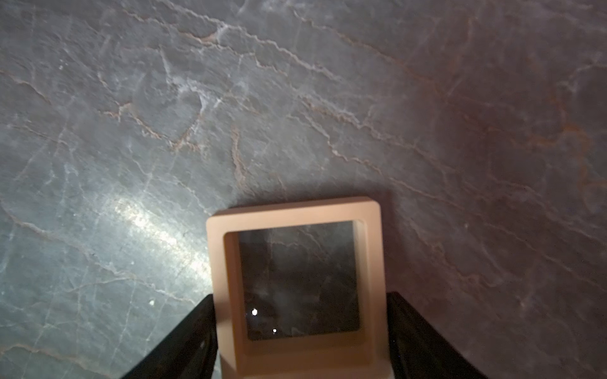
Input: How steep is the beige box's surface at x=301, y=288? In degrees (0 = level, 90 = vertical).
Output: 0°
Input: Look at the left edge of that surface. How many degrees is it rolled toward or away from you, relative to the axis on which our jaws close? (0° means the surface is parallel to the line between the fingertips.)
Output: 1° toward
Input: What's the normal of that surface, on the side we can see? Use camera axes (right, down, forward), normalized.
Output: (0.03, 0.06, -1.00)
